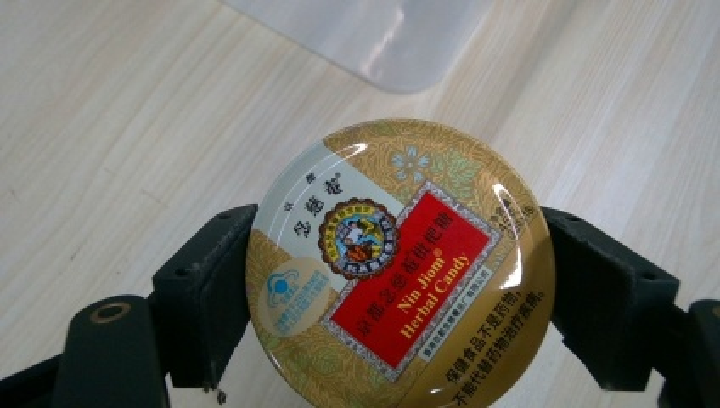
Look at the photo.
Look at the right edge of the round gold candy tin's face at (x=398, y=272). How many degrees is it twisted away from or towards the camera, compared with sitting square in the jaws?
1° towards
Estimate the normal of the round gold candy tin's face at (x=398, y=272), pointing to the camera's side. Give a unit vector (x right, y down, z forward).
(-0.02, -0.05, -1.00)
